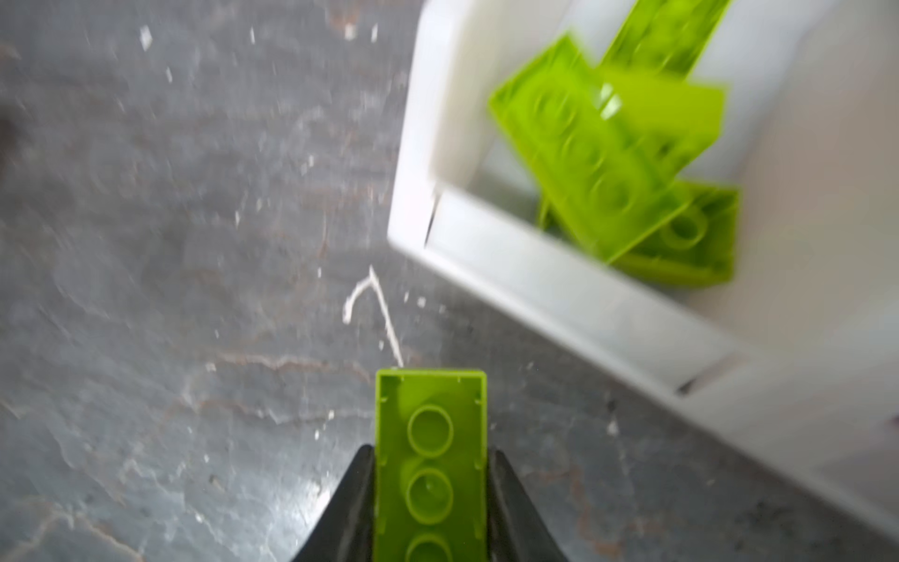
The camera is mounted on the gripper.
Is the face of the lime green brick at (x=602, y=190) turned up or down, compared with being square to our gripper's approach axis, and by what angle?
31 degrees up.

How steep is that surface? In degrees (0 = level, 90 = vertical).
7 degrees.

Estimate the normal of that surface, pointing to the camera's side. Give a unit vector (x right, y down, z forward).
[-0.09, -0.07, -0.99]

